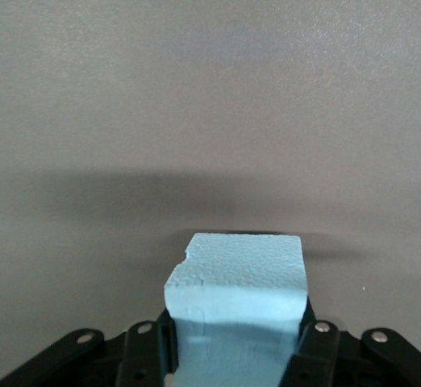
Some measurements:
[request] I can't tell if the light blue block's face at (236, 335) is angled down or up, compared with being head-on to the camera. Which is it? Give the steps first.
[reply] Normal (right, down, forward): x=-0.15, y=0.22, z=-0.96
Result: down
